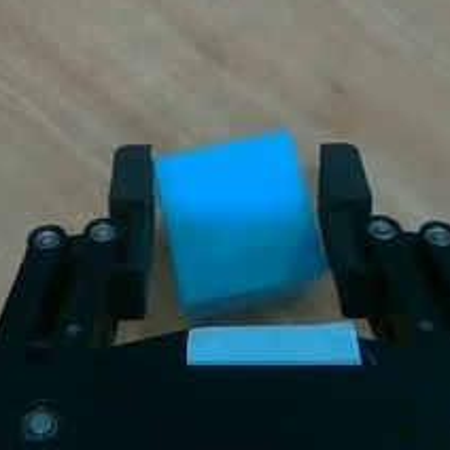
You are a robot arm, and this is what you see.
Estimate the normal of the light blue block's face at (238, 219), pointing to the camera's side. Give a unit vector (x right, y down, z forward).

(0.02, -0.20, -0.98)

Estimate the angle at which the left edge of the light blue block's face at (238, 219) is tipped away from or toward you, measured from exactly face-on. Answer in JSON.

{"direction": "toward", "degrees": 2}

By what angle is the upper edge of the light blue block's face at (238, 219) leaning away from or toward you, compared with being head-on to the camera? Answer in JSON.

{"direction": "away", "degrees": 12}

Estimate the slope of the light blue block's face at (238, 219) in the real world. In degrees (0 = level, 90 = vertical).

1°

